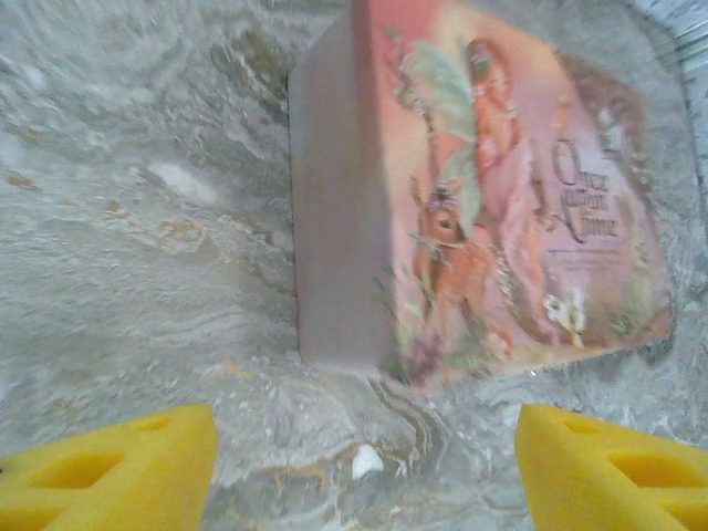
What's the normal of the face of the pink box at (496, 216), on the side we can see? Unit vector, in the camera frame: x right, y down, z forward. [0.56, -0.11, -0.82]
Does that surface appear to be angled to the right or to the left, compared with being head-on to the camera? right
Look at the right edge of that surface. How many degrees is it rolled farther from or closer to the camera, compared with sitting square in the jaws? farther by 35 degrees
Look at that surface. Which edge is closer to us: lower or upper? lower
